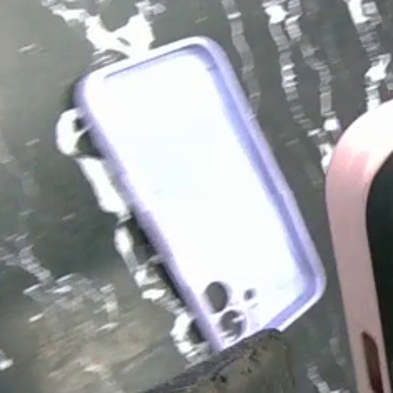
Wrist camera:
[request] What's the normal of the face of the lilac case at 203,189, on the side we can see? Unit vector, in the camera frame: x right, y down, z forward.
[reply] (0.54, -0.09, -0.84)
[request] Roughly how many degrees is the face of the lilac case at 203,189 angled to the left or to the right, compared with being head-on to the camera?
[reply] to the right by 33 deg
